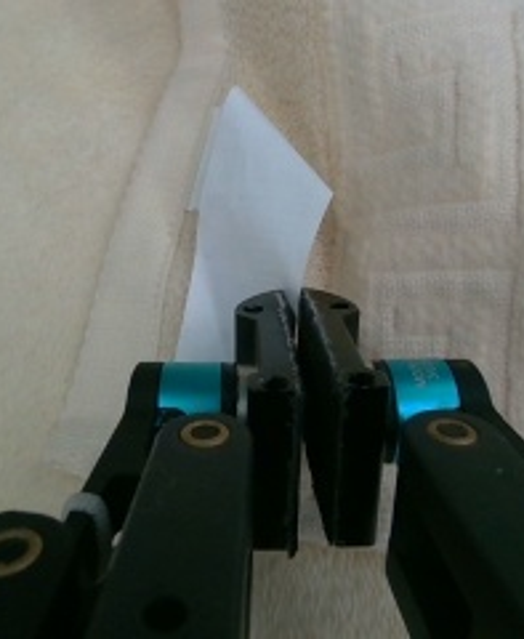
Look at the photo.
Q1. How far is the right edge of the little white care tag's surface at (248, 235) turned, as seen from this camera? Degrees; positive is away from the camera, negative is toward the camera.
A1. -2

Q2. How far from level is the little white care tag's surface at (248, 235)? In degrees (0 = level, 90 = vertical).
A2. 7°

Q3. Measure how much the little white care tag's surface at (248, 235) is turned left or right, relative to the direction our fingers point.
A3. left by 5°

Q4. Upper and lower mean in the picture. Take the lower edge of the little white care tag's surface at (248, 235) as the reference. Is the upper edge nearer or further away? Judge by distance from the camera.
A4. further away

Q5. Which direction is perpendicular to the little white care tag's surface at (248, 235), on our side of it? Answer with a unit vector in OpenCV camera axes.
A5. [-0.01, -0.32, -0.95]

